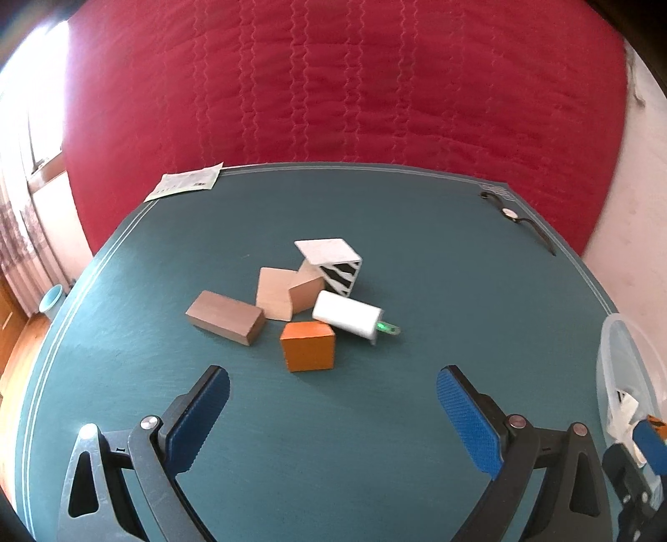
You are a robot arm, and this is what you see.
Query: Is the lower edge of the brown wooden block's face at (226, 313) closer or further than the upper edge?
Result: Closer.
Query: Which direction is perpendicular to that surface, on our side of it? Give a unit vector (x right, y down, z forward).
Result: x=0.03, y=-0.73, z=-0.68
